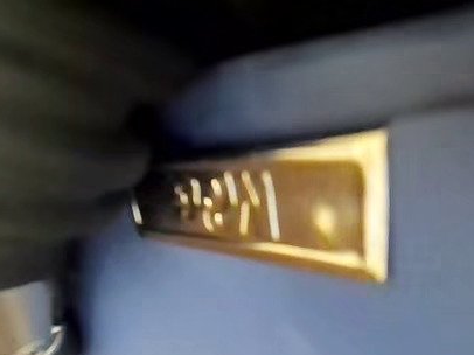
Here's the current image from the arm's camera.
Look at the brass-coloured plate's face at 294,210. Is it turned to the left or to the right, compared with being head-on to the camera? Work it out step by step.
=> Normal (right, down, forward): x=-0.59, y=-0.03, z=-0.81
Result: Left
